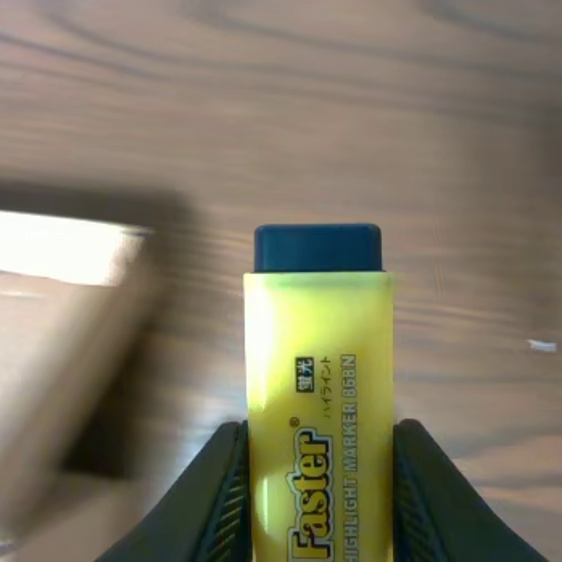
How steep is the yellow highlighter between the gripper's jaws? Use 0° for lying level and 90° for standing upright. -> 5°.
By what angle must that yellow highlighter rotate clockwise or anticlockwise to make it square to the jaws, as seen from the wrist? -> 0°.
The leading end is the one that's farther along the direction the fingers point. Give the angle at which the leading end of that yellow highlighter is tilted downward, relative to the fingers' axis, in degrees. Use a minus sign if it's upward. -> -64
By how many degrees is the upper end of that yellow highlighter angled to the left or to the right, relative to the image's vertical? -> 0°.
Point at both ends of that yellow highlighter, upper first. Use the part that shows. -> (319, 224) and (319, 561)
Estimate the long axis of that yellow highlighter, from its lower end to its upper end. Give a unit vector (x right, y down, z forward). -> (0.00, -1.00, 0.01)
